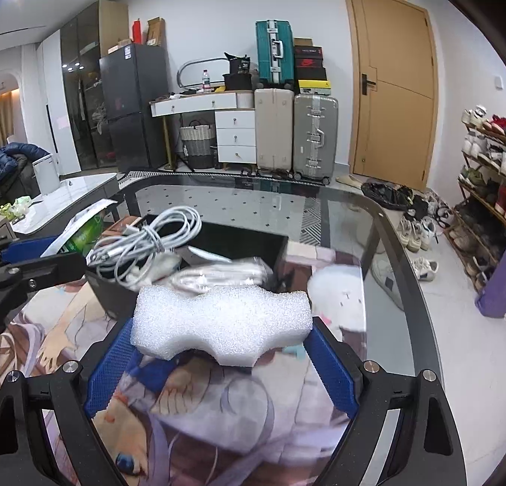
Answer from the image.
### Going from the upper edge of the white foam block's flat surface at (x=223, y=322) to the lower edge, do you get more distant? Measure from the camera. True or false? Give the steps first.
Normal (right, down, forward): x=0.03, y=-0.59, z=-0.81
Result: false

